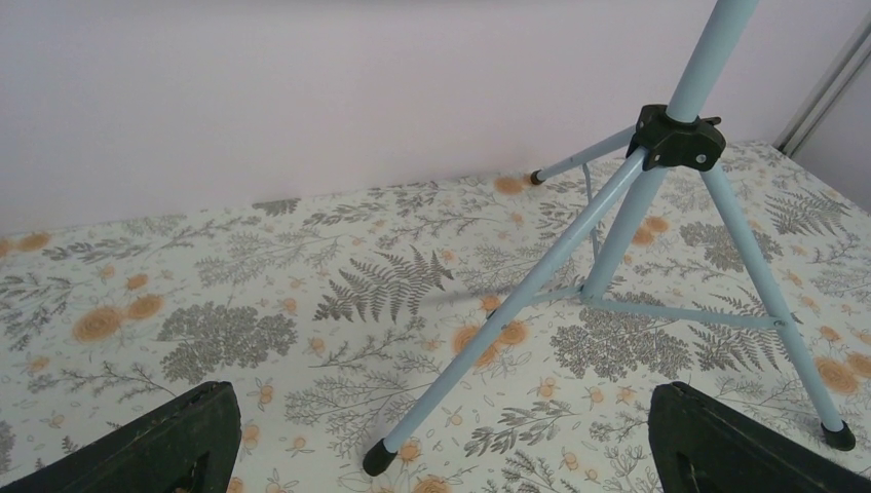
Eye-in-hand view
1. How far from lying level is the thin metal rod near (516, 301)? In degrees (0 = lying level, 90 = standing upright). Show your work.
Ends: lower (386, 448); upper (647, 151)
Axis, upper to lower (right, down, forward): [-0.62, 0.76, 0.18]
Up: [0.07, -0.70, -0.71]
Result: 44 deg
